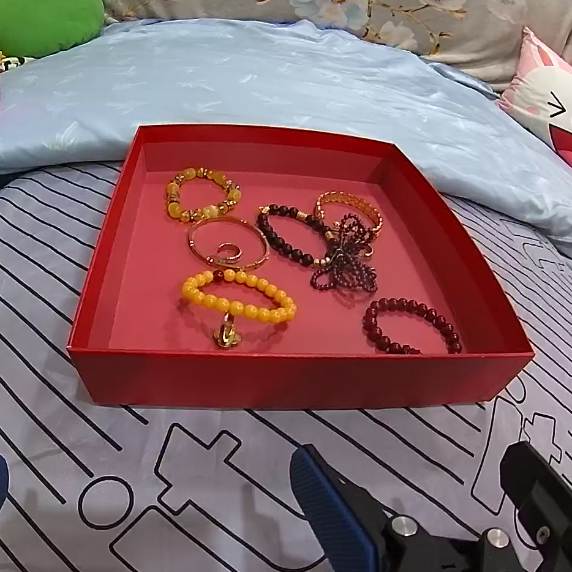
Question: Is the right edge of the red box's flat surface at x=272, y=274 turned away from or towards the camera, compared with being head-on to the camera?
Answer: Away from the camera.

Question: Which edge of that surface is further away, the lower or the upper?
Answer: The upper edge.

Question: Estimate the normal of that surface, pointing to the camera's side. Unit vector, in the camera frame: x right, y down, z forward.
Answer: x=0.18, y=-0.69, z=-0.70

